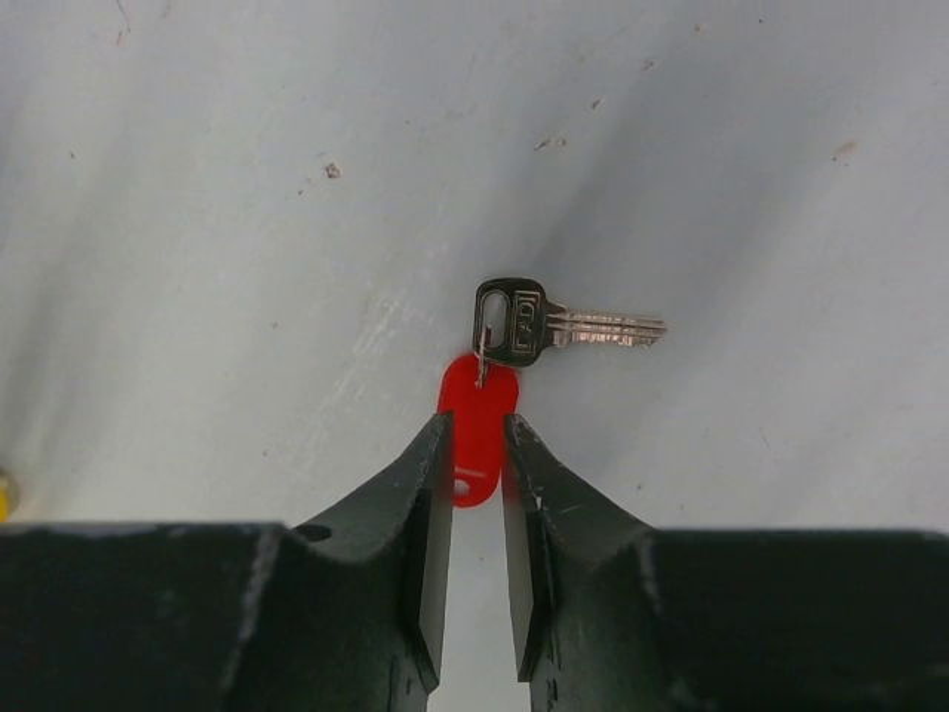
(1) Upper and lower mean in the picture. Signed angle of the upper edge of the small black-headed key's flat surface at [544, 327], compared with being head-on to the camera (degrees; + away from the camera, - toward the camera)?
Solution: -5
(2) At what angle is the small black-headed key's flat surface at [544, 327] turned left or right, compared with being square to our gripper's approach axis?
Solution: 0 degrees
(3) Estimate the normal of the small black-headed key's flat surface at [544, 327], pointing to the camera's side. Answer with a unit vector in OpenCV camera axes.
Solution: (-0.02, 0.13, -0.99)
